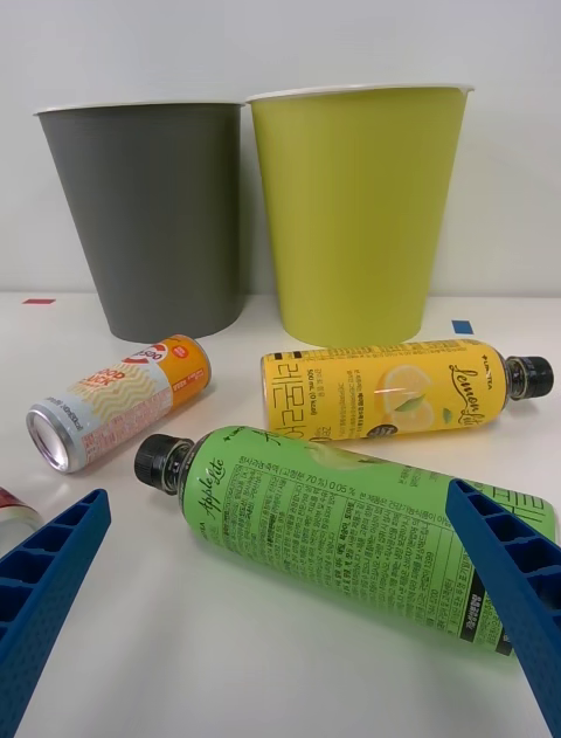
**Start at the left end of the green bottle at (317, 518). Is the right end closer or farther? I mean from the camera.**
closer

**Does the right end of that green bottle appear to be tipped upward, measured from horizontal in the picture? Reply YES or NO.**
NO

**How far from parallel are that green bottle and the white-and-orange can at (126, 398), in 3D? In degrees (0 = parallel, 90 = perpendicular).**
87 degrees

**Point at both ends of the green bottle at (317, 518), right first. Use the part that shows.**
(521, 607) and (143, 441)

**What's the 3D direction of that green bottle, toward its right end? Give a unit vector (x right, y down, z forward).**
[0.86, 0.26, -0.43]

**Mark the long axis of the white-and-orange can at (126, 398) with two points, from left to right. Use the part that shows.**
(39, 450) and (204, 352)

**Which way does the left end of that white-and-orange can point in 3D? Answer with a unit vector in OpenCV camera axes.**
[-0.55, 0.42, -0.72]

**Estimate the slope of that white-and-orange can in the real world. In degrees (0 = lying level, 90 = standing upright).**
0 degrees

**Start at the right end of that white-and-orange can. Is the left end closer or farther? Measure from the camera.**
closer

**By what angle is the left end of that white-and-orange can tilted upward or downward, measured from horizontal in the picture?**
down by 31 degrees

